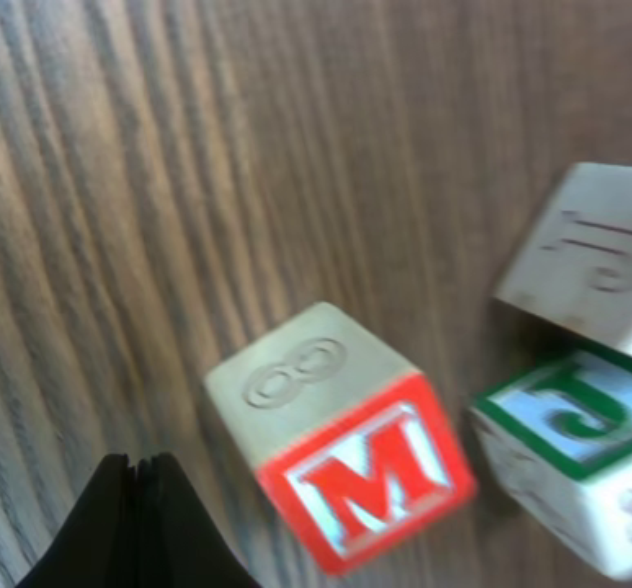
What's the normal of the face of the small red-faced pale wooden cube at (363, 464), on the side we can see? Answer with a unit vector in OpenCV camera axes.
(0.40, 0.28, -0.87)
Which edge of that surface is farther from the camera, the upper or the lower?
the lower edge
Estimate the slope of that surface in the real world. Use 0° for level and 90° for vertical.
4°
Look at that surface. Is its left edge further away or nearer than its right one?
nearer
